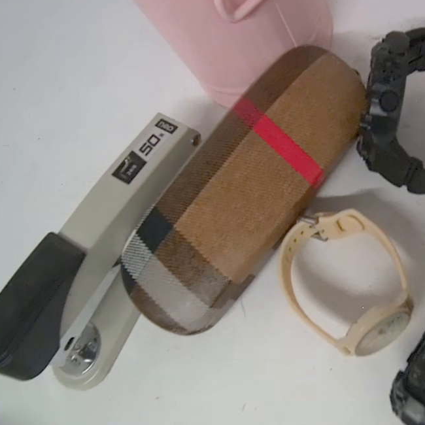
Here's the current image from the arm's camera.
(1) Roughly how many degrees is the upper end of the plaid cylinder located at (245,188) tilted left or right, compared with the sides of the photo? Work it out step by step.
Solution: Ends: upper (342,57); lower (149,319)
Result: Right by 36°
